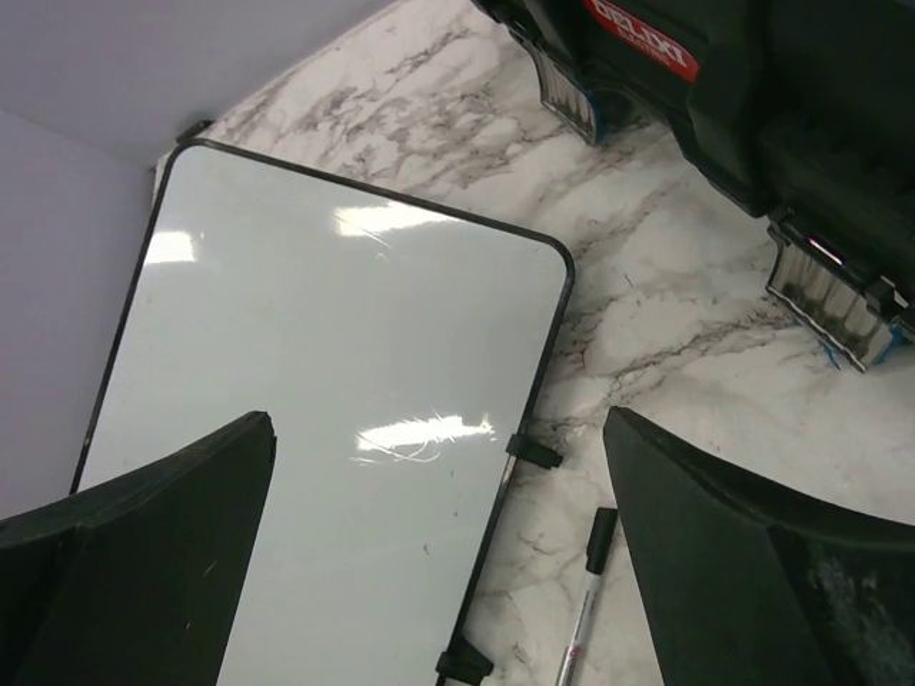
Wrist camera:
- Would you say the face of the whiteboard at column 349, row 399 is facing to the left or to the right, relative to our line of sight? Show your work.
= Normal (right, down, forward): x=-0.14, y=-0.01, z=-0.99
Result: Left
